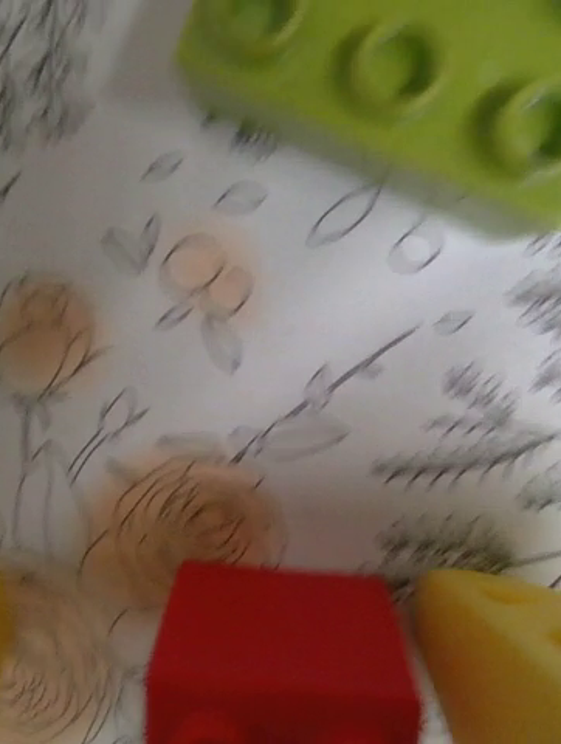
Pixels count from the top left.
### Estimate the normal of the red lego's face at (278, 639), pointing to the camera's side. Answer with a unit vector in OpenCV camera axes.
(0.04, -0.98, -0.19)

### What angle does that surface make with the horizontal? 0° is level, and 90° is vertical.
87 degrees

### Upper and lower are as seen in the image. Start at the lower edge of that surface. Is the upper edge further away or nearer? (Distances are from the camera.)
further away

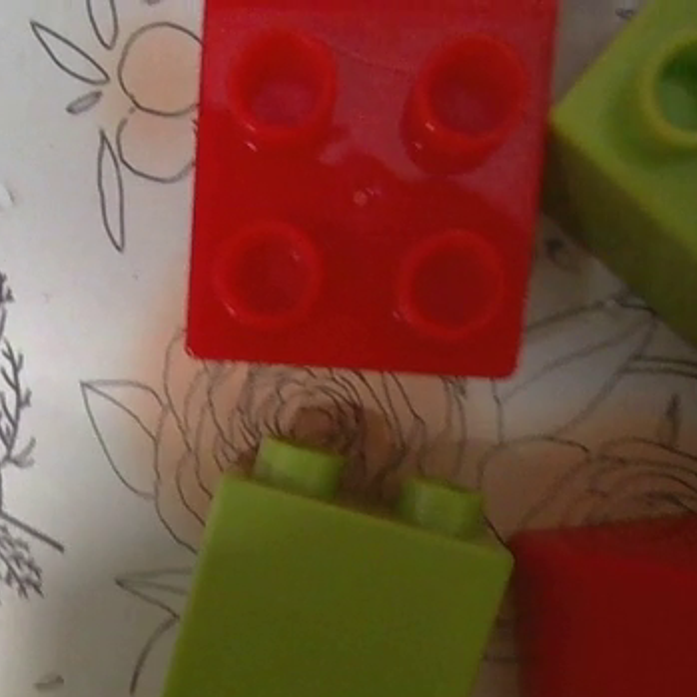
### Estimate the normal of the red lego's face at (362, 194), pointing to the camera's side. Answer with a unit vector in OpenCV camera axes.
(0.06, 0.04, -1.00)

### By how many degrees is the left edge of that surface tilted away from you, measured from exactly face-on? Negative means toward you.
-4

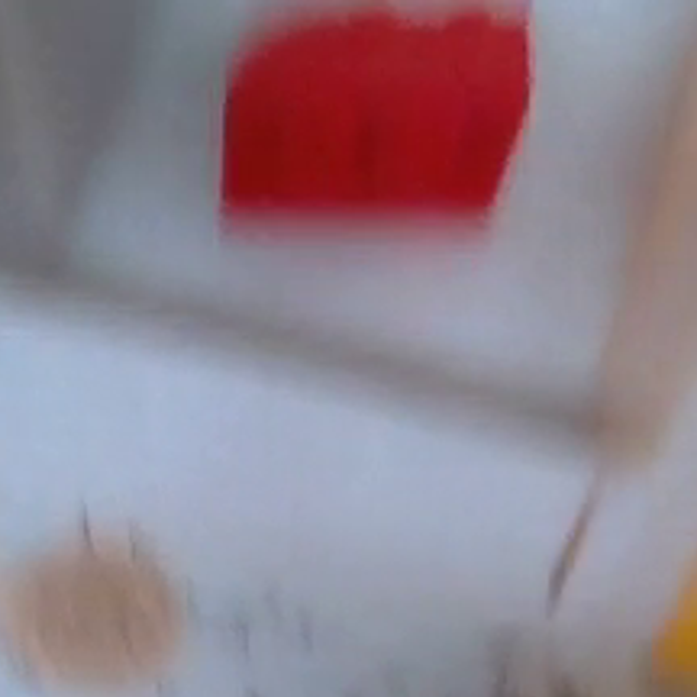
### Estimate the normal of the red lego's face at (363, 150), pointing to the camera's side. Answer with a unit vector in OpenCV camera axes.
(0.04, 0.75, -0.67)

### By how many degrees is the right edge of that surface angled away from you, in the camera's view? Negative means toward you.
4

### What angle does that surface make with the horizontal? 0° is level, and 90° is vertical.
77 degrees

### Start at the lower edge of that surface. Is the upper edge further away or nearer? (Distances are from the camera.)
nearer

